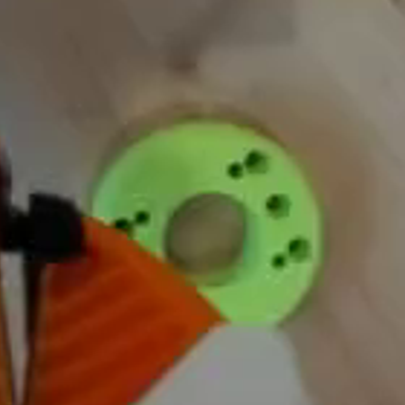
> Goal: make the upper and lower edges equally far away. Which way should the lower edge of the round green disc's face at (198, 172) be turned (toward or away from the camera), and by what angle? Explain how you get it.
Normal (right, down, forward): [0.24, 0.19, -0.95]
Result: Turn it toward the camera by 10 deg
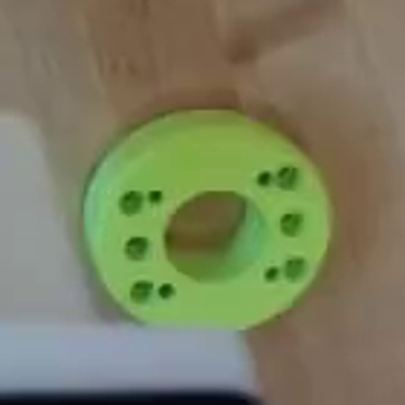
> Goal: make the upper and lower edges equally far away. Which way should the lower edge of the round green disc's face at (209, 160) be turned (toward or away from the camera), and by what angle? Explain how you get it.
Normal (right, down, forward): [0.33, 0.44, -0.83]
Result: Turn it toward the camera by 26 deg
